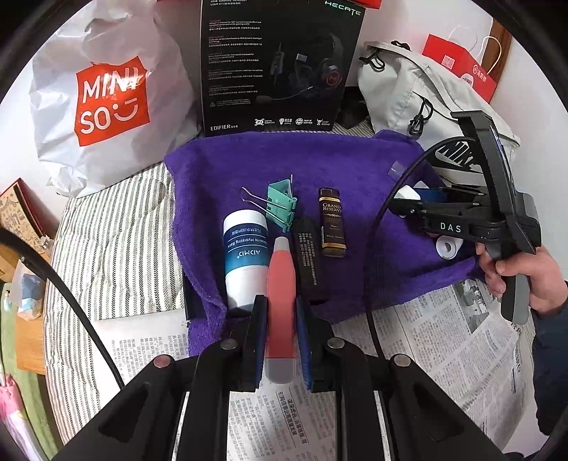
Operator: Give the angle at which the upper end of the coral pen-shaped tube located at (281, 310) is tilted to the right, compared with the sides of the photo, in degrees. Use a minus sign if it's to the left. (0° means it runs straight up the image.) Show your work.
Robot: Ends: upper (281, 237); lower (280, 383)
Result: 1
